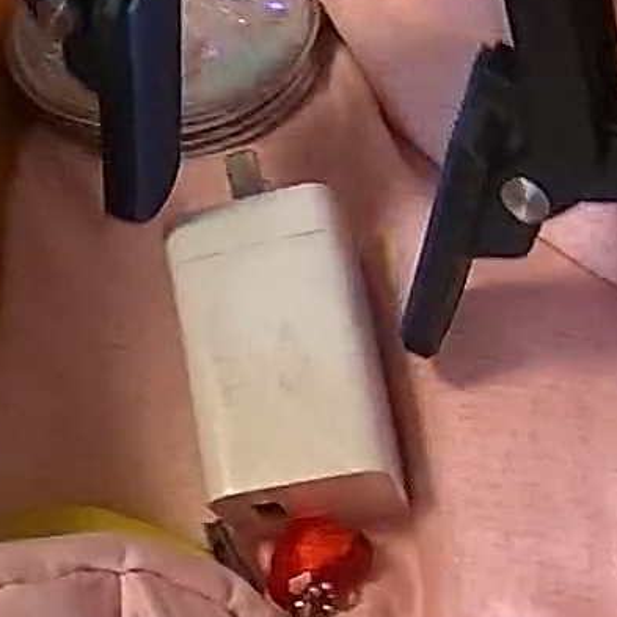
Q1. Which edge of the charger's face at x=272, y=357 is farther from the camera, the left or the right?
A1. The left edge.

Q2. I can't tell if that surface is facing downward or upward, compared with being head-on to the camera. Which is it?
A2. Upward.

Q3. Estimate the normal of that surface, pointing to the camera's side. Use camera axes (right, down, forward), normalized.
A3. (-0.19, -0.44, -0.88)

